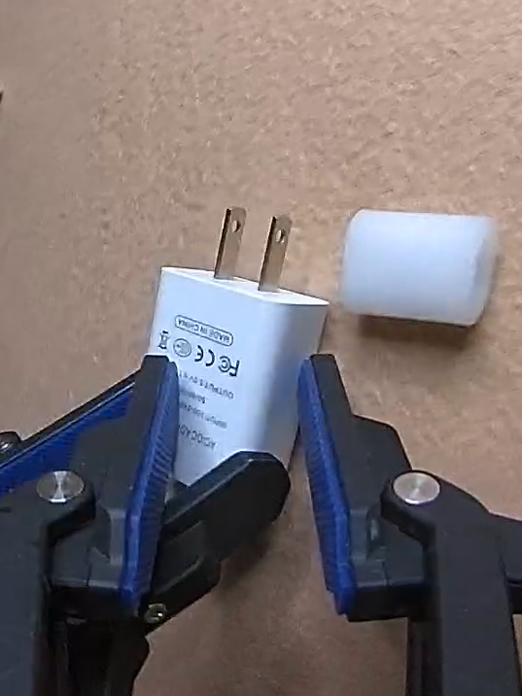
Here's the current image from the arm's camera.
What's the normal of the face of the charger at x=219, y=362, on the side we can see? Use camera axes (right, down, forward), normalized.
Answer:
x=-0.54, y=0.03, z=-0.84
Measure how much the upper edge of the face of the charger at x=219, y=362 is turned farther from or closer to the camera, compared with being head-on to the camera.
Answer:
Closer by 3°.
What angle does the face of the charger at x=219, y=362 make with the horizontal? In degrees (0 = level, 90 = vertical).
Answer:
0°.
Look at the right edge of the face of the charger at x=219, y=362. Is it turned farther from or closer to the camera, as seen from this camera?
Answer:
Closer.
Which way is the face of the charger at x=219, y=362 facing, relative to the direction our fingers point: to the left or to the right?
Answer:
Left.
